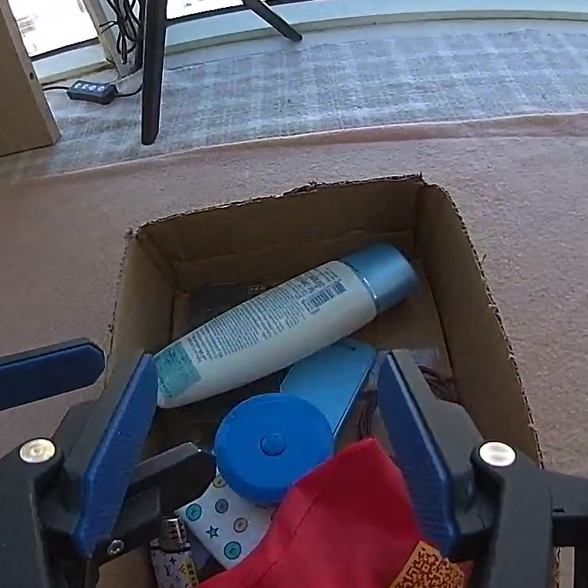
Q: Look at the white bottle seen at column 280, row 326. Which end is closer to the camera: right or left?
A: left
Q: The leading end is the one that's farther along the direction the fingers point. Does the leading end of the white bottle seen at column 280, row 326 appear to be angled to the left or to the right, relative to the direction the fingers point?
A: right
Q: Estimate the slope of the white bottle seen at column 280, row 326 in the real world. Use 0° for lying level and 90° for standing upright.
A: 5 degrees
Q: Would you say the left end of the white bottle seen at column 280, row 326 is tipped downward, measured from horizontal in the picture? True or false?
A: true
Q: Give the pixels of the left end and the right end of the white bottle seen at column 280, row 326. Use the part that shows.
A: column 151, row 389 and column 407, row 259
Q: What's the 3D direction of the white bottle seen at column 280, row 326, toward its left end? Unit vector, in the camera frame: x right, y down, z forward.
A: (-0.87, 0.44, -0.22)
